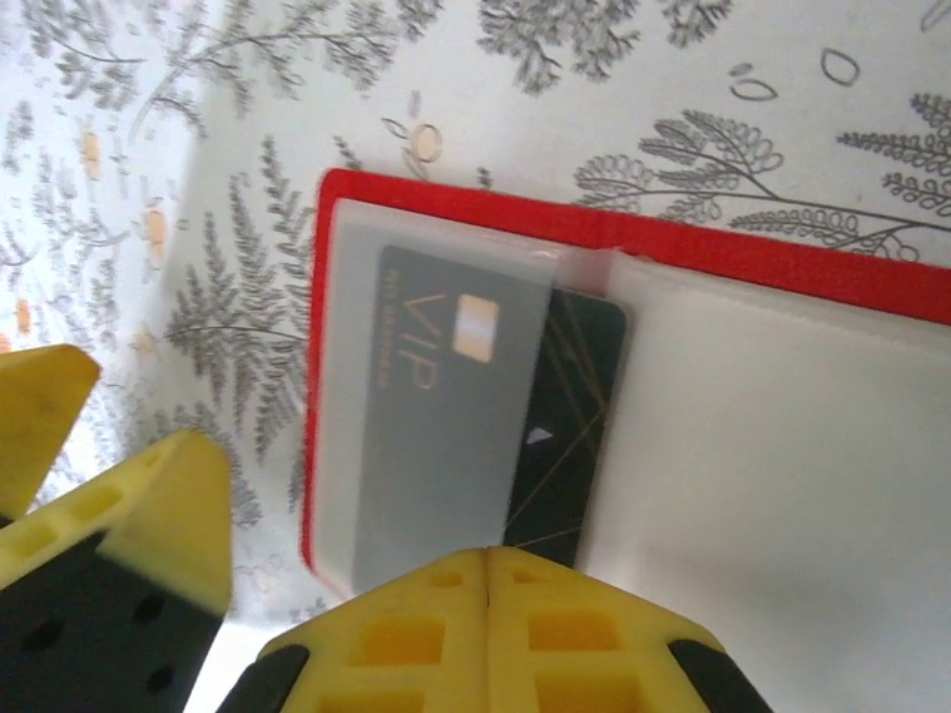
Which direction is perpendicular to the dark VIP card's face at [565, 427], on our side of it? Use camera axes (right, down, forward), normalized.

x=-0.59, y=0.19, z=-0.79

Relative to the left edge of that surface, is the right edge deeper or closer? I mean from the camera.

Closer

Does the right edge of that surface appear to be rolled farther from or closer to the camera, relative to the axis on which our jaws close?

Closer

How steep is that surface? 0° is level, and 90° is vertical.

4 degrees

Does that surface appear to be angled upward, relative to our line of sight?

No

